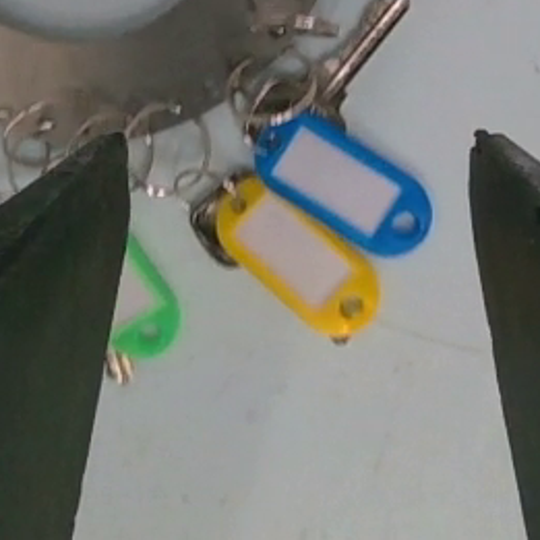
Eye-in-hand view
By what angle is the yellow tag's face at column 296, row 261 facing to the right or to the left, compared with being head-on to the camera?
0 degrees
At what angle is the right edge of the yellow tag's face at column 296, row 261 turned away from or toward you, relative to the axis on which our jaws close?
1 degree away from me
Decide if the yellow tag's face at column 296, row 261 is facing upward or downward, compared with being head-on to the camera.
downward
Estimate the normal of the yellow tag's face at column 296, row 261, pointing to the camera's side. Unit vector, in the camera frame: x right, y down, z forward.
x=-0.02, y=0.28, z=-0.96
